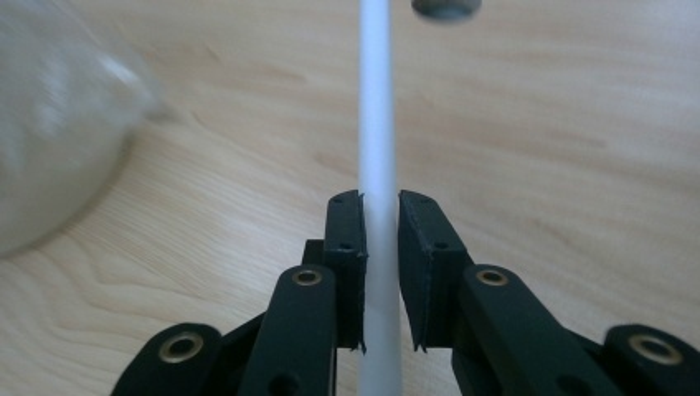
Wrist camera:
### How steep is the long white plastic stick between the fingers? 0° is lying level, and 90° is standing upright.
15 degrees.

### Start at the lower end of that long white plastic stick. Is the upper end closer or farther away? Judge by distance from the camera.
Farther away.

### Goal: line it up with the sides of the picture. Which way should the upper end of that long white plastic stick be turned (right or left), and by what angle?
Turn it right by 2 degrees.

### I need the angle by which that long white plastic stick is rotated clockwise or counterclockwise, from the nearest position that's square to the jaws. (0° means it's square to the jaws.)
Counterclockwise by 1 degree.

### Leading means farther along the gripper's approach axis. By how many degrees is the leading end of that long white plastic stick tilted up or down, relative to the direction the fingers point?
Up by 58 degrees.

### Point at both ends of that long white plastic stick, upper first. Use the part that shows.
(371, 0) and (387, 395)

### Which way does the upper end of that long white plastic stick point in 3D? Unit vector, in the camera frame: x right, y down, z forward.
x=-0.02, y=-0.97, z=0.26

